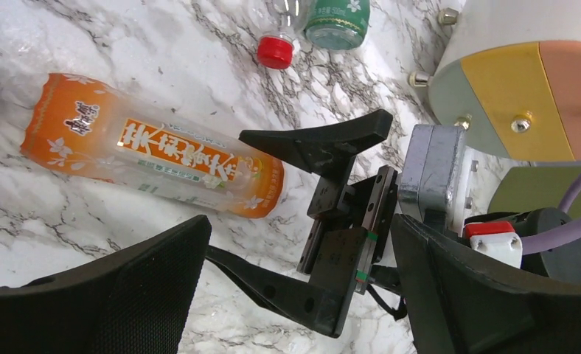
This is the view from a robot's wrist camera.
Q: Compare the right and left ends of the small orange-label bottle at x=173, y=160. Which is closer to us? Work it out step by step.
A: Ends: right x=279, y=195; left x=32, y=113
Axis, left to right (right, down, forward): (0.78, 0.30, 0.55)
Result: the left end
